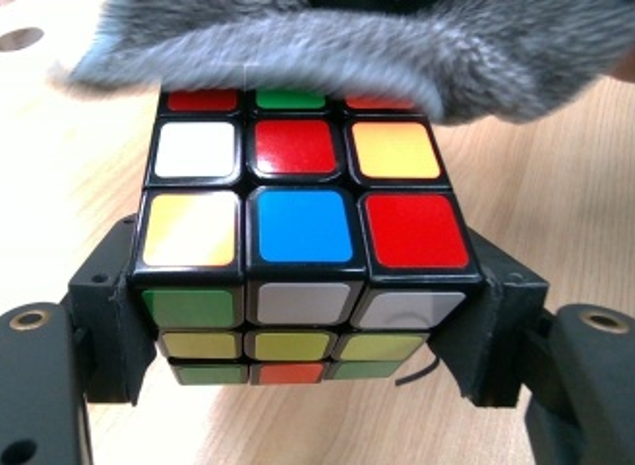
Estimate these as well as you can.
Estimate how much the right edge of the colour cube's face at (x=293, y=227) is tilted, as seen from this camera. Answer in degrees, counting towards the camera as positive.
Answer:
-8
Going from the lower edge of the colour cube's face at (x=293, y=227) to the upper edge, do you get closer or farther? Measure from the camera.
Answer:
Farther
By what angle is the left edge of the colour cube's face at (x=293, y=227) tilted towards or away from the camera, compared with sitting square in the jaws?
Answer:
Towards the camera by 1 degree
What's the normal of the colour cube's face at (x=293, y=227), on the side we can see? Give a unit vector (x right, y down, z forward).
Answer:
[0.16, -0.51, -0.84]
